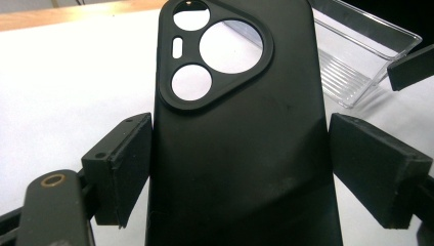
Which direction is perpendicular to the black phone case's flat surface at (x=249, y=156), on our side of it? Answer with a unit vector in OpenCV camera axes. x=-0.01, y=-0.26, z=-0.97
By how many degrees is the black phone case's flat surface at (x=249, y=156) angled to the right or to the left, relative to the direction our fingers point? 1° left
